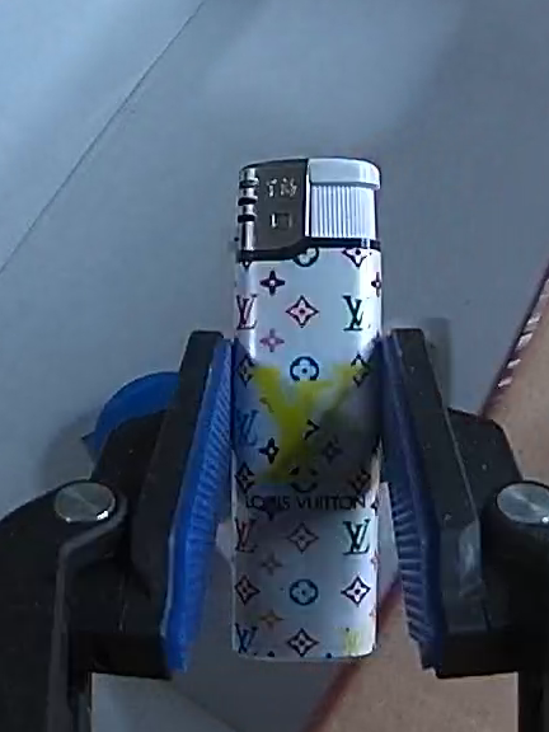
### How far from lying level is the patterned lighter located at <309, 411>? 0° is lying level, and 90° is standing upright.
19°

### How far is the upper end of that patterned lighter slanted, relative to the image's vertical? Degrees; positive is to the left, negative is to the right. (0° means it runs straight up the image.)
1

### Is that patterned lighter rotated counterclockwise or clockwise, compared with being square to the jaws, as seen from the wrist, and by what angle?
1° CCW

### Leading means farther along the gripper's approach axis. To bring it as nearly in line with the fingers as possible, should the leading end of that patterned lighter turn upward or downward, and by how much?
Turn it 62° down

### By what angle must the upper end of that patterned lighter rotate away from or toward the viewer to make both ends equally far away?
Turn it 6° away from the viewer

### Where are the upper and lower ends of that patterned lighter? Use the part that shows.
<305, 159> and <313, 660>

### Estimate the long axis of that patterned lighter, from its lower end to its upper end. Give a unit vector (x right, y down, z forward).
x=-0.01, y=-1.00, z=-0.04

